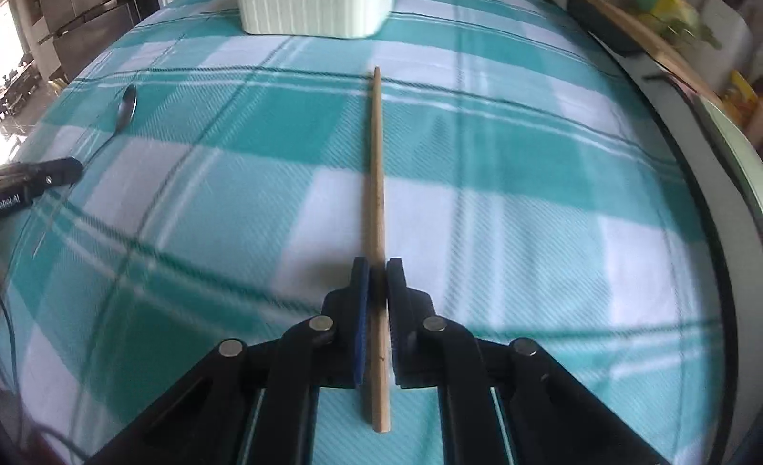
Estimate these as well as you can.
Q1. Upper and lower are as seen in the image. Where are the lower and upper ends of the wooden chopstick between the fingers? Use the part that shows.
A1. <380, 432> and <376, 67>

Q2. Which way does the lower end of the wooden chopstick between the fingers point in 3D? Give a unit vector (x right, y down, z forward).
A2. [0.02, 0.88, -0.47]

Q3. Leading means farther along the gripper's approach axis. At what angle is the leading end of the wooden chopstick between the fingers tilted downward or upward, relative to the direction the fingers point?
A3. upward by 39 degrees

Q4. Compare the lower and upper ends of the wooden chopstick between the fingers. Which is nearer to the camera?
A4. the lower end

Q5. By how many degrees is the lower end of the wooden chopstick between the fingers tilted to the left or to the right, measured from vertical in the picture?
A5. to the right by 1 degree

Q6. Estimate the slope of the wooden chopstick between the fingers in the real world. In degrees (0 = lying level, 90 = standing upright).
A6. 0 degrees

